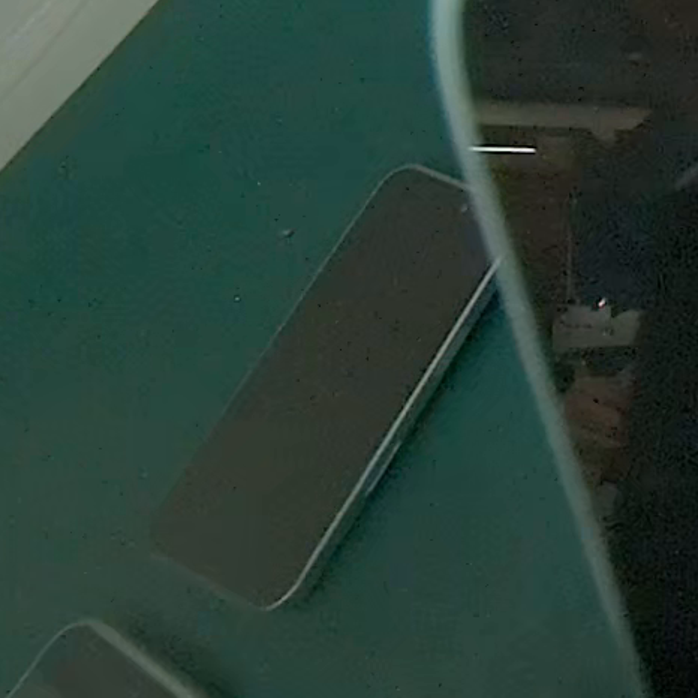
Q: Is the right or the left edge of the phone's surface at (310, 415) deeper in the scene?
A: Left.
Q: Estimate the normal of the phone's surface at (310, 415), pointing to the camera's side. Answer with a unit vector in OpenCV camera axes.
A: [-0.66, -0.30, -0.69]
